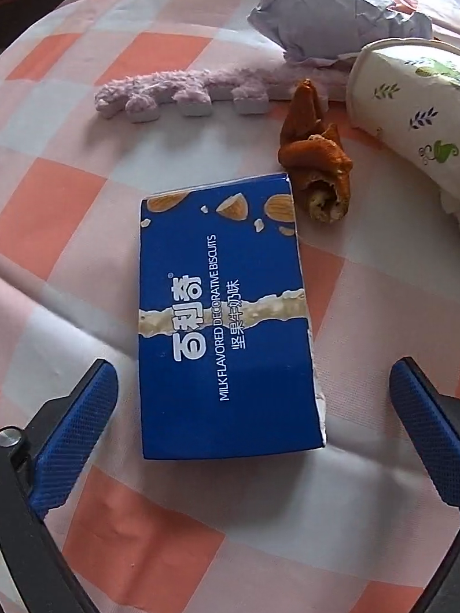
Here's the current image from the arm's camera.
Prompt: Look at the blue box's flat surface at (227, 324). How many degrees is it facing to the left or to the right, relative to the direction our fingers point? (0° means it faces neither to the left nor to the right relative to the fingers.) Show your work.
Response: Normal (right, down, forward): x=-0.16, y=-0.24, z=-0.96
Fingers: x=0.07, y=-0.36, z=0.93
Result: To the left by 7°

